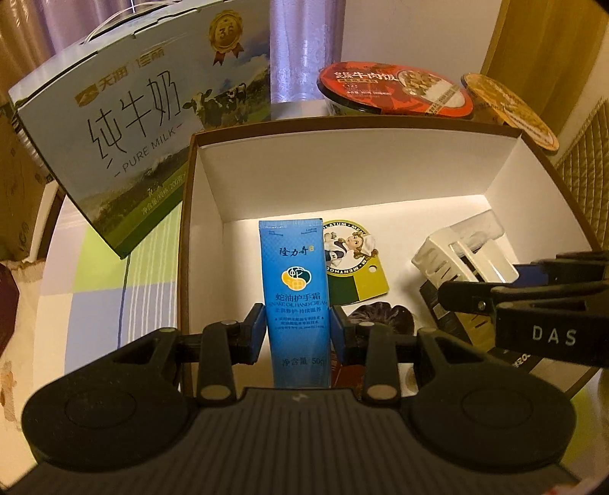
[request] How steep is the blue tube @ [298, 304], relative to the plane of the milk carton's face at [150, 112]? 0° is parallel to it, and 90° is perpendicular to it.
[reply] 35 degrees
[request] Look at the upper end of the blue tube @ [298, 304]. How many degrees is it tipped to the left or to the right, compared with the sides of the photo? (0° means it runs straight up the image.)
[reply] 2 degrees left
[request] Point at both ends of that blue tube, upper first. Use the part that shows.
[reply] [295, 219] and [301, 389]
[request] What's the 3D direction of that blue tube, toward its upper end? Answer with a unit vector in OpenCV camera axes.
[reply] (-0.04, -0.97, 0.22)
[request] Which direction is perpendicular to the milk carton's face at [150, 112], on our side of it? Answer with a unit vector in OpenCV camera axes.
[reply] (0.83, 0.50, -0.24)
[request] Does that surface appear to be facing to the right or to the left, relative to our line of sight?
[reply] right
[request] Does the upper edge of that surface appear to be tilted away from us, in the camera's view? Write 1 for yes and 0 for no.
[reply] 0
